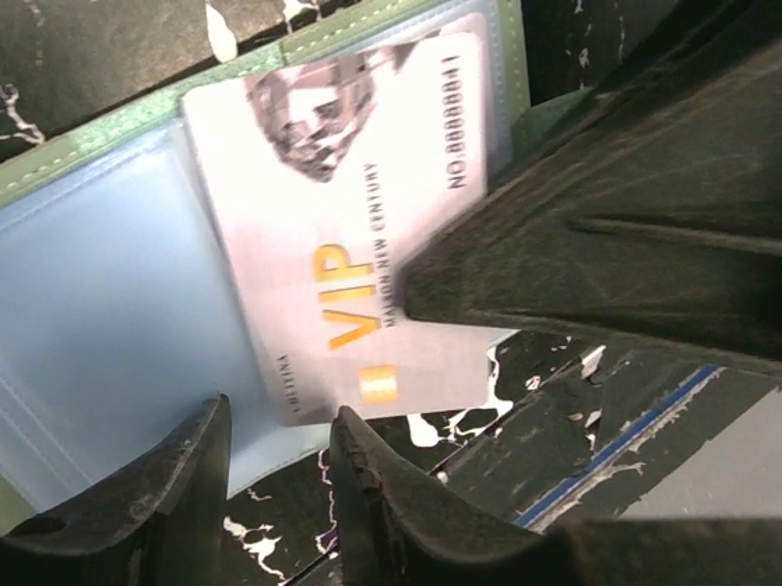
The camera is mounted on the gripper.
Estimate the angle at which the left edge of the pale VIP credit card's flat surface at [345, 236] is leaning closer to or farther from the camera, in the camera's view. 5 degrees closer to the camera.
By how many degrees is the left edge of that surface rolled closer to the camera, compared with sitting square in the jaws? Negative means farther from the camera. 0
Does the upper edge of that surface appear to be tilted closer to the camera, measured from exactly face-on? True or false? True.
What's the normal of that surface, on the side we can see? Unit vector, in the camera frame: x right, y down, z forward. x=0.14, y=0.51, z=-0.85
